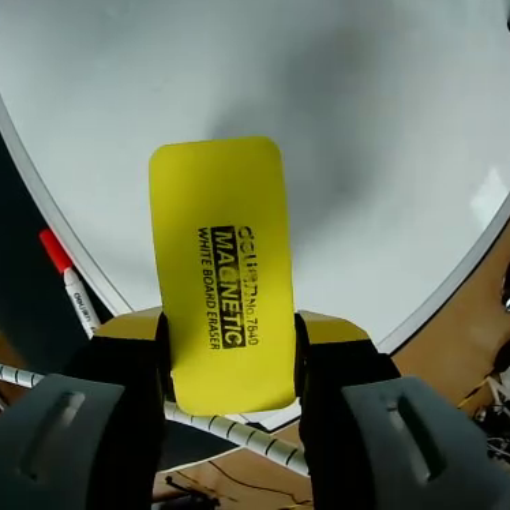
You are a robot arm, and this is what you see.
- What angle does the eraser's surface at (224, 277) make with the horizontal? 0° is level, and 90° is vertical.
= 10 degrees
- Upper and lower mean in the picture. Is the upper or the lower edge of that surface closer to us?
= the upper edge
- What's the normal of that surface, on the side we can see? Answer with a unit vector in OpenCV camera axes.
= [0.10, 0.08, -0.99]
